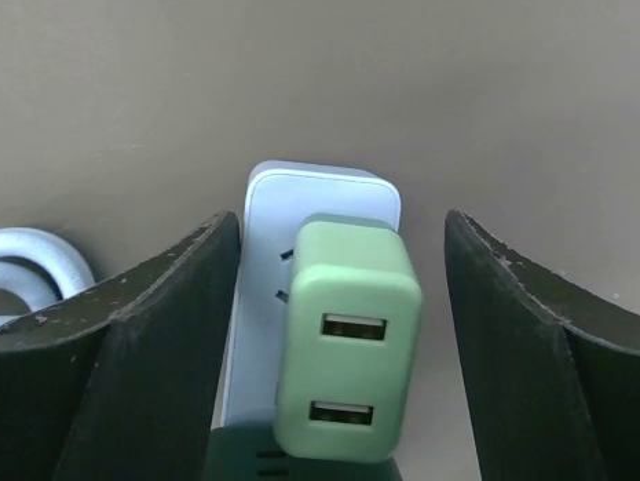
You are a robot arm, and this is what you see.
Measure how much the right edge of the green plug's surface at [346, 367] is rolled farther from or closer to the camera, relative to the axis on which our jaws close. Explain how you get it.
Normal (right, down, forward): [0.01, 0.31, -0.95]
Line between the fingertips: [1.00, 0.01, -0.05]
Result: farther from the camera by 4°
